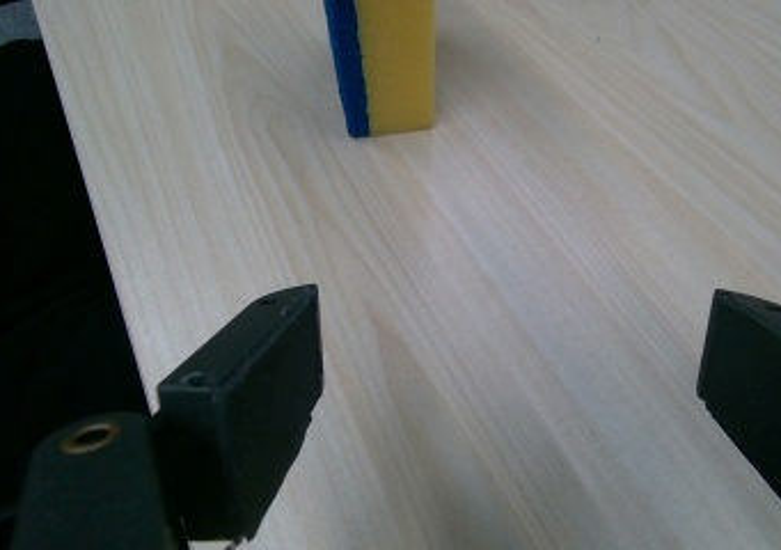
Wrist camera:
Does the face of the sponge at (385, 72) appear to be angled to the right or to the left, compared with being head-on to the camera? To the right.
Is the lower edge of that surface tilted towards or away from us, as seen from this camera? Away from us.
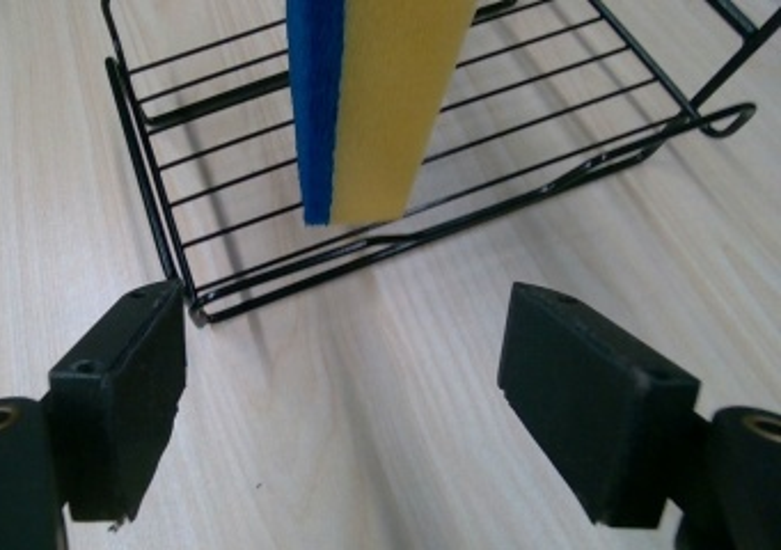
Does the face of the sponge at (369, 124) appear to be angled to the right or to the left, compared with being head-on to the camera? To the right.
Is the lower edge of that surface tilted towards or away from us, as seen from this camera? Away from us.
